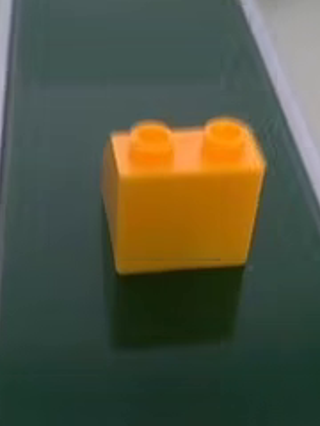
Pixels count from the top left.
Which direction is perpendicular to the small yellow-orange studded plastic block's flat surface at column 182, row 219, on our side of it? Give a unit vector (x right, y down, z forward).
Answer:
[0.15, 0.56, -0.81]
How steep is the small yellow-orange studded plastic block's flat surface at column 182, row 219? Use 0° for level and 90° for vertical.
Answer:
86°
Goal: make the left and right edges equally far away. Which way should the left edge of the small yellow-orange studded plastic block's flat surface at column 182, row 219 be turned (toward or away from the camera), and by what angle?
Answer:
turn it away from the camera by 12°
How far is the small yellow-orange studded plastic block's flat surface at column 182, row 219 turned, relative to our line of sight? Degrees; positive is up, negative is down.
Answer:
-35
